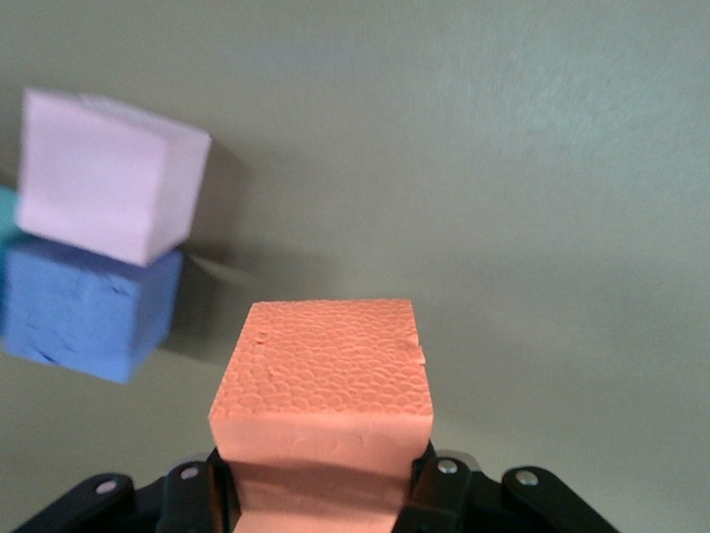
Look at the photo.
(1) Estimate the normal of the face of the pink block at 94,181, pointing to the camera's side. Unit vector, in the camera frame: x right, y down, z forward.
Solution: [0.03, 0.33, -0.94]
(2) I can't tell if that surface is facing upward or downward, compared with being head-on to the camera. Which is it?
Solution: down
